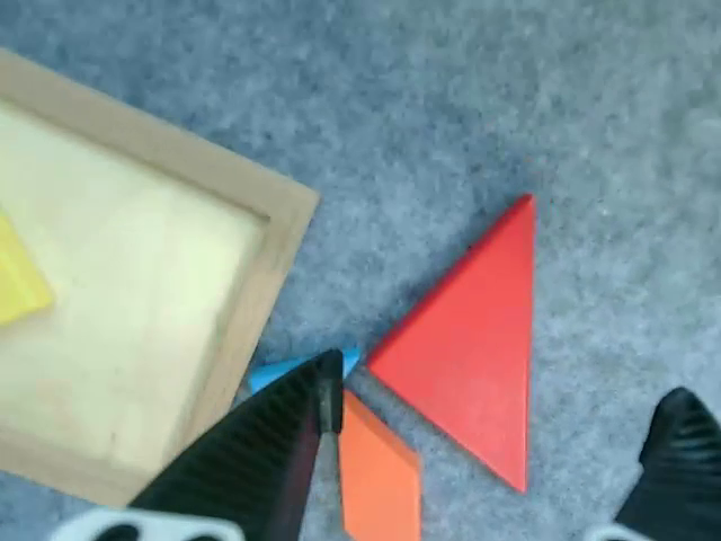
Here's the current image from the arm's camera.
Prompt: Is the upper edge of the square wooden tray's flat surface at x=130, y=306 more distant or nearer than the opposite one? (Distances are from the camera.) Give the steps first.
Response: Normal (right, down, forward): (-0.05, 0.29, -0.96)
Result: nearer

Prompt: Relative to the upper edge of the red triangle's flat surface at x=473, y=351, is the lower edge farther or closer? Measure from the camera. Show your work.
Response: Normal (right, down, forward): (-0.02, 0.29, -0.96)
Result: farther

